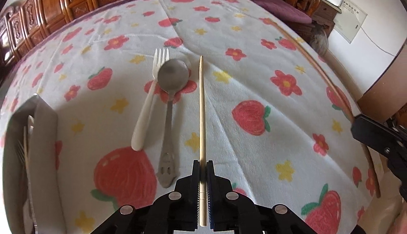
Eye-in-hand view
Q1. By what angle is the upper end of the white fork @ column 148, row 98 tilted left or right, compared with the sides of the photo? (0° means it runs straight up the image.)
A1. 14° right

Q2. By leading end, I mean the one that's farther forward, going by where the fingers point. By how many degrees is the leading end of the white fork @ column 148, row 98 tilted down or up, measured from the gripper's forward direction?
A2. 50° up

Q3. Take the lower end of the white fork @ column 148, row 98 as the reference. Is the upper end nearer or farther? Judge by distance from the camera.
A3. farther

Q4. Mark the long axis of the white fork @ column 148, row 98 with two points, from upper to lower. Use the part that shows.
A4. column 163, row 47 and column 137, row 151

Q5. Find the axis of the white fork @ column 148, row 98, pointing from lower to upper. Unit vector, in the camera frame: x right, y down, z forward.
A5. [0.04, -0.88, 0.47]

